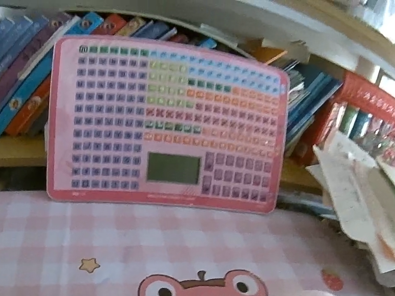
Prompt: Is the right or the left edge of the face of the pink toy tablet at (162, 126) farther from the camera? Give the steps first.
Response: Normal (right, down, forward): x=0.32, y=0.02, z=-0.95
Result: the right edge

